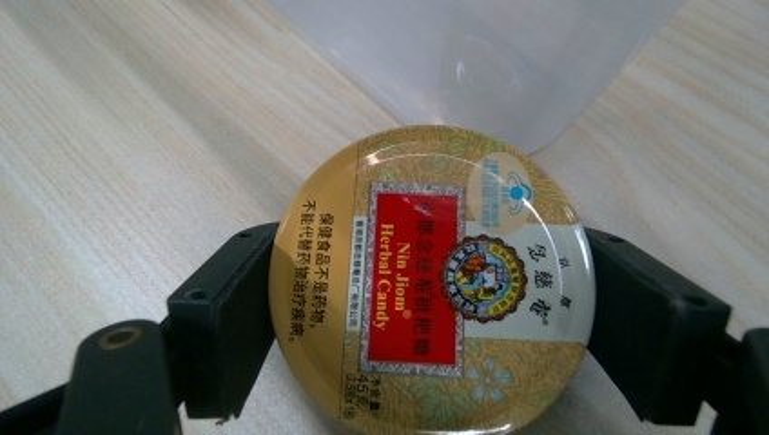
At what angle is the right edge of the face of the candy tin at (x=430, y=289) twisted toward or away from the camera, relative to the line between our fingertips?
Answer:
toward the camera by 3 deg
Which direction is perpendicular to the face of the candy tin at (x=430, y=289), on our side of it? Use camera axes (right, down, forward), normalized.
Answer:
x=-0.04, y=-0.23, z=-0.97
